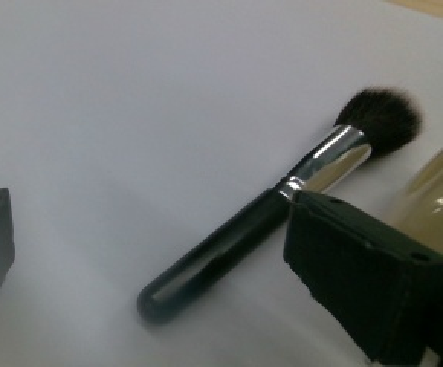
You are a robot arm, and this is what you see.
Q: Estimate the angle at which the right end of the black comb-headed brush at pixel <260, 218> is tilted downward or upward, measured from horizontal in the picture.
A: Up by 40 deg
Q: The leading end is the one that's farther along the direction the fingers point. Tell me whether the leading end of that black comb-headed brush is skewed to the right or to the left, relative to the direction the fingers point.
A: Right
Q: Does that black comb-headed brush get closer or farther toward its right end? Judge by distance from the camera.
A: Farther
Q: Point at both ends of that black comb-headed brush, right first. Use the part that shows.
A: <406, 95> and <142, 316>
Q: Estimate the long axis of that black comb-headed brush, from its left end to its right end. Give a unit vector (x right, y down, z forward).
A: x=0.70, y=-0.57, z=0.42
